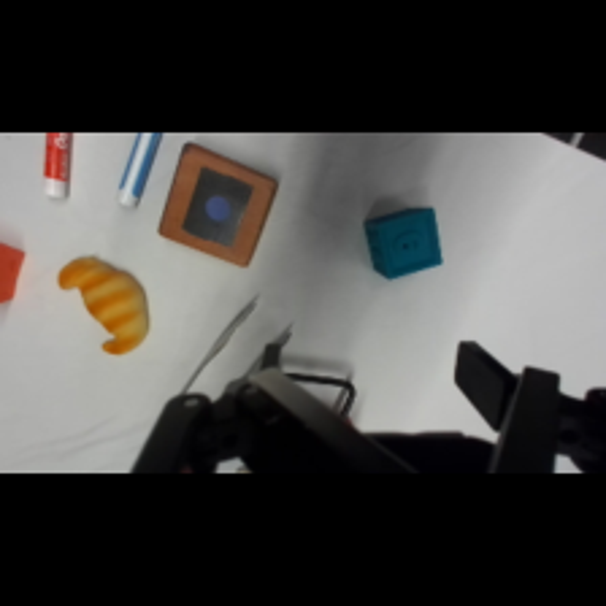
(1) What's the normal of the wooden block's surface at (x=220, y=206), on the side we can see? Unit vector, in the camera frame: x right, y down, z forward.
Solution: x=0.07, y=0.27, z=-0.96
